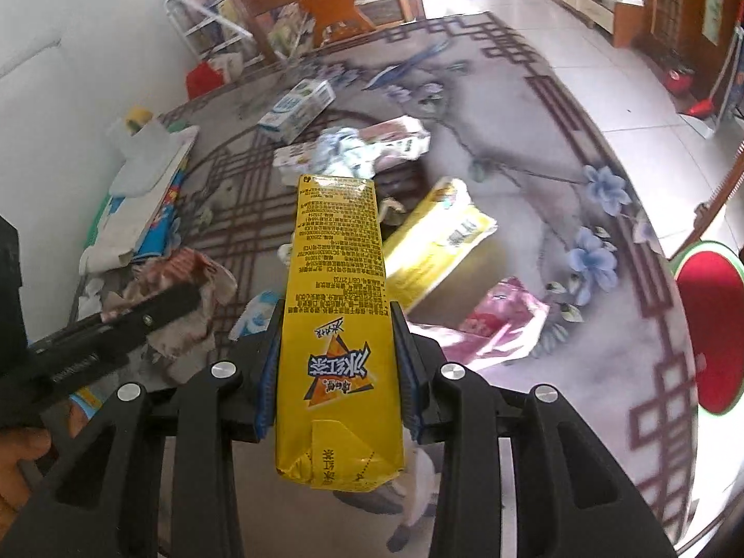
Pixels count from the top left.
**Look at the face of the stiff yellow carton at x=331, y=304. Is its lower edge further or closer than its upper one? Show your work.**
Normal (right, down, forward): (0.11, -0.57, -0.81)
Result: closer

